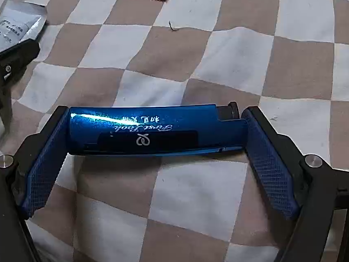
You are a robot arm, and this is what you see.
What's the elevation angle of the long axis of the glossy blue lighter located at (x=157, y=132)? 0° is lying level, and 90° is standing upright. 14°.
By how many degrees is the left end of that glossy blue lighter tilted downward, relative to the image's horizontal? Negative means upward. 1
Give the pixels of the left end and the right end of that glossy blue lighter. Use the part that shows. (x=67, y=129) and (x=247, y=126)
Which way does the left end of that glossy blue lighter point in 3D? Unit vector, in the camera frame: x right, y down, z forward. (-1.00, 0.03, -0.06)
